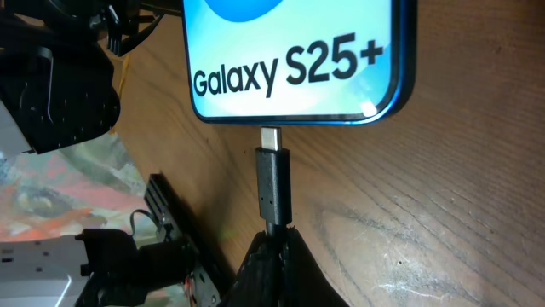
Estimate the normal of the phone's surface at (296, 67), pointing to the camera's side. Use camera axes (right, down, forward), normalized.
(-0.66, 0.19, -0.72)
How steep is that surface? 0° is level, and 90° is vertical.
15°
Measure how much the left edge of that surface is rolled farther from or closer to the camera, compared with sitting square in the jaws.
42° farther
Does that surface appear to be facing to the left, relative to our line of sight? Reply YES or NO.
YES
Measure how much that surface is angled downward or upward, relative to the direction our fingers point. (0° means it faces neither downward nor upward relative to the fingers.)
10° up
